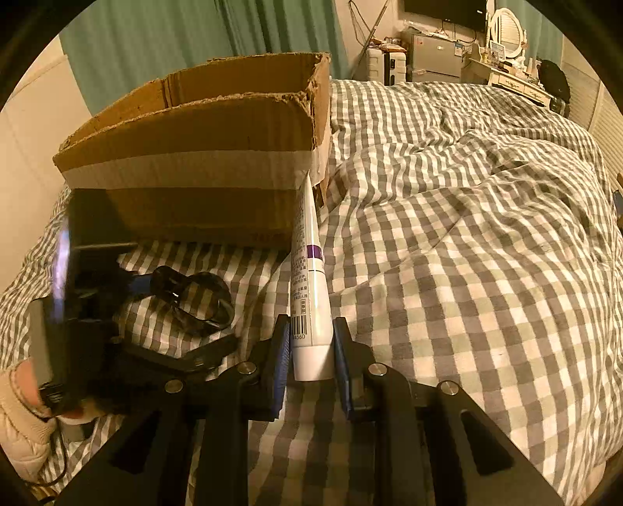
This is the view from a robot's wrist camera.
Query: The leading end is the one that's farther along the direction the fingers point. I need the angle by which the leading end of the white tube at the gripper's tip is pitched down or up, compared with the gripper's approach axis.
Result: 50° up
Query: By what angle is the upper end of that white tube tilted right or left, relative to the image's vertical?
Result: 2° left
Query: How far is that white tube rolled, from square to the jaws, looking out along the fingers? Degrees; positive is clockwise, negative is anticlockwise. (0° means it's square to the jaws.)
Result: -3
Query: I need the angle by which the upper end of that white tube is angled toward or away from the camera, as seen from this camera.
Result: 26° away
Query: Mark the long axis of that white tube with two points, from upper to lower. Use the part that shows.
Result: [304, 173] and [312, 381]
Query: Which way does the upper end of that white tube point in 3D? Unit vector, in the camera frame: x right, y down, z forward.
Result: (-0.04, -0.89, 0.45)
